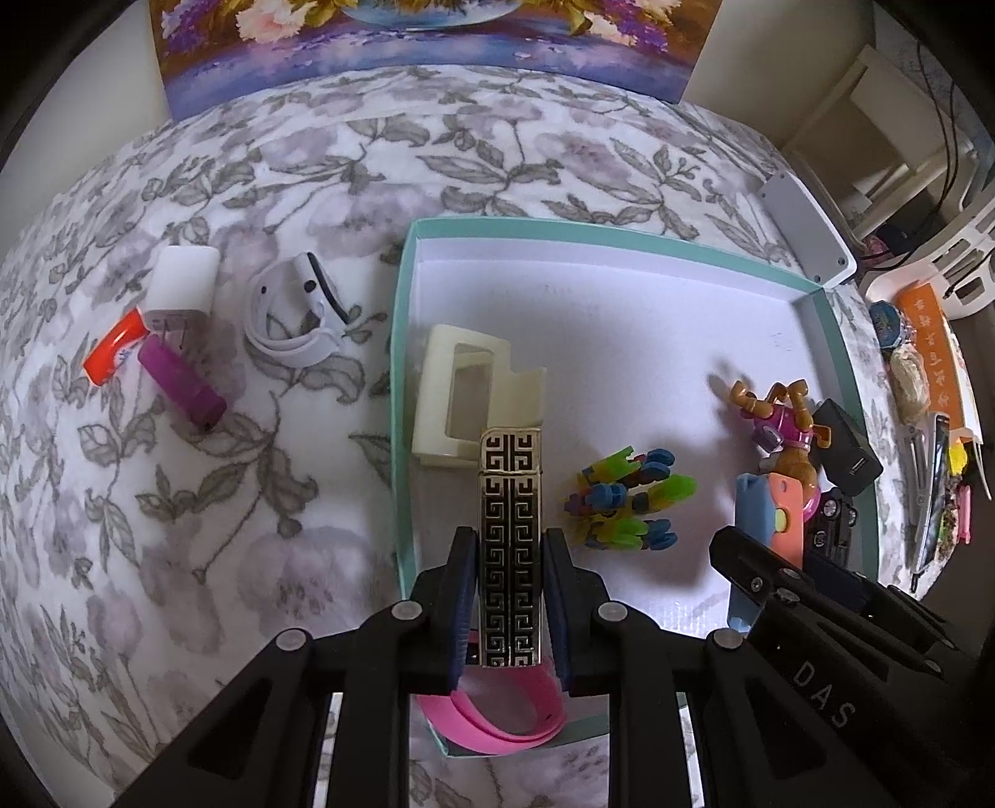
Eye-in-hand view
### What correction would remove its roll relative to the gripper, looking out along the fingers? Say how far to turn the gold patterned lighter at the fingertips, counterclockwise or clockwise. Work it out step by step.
Ends: upper (509, 427); lower (511, 666)
Axis, lower to upper (right, down, forward): [0.00, -0.94, 0.33]
Fingers: [0.01, -0.18, 0.98]
Result: turn it 1° CW

